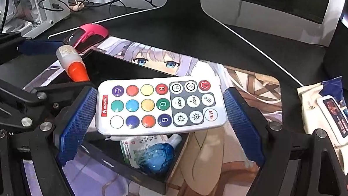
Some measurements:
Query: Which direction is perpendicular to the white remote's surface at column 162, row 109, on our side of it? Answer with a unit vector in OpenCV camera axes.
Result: (0.06, -0.40, -0.92)
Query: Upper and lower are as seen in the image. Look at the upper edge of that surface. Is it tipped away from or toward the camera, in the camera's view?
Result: away
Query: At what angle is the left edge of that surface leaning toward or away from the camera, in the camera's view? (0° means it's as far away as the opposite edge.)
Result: 0 degrees
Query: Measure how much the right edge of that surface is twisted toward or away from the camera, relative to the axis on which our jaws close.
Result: 0 degrees
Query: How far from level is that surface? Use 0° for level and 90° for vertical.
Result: 16 degrees
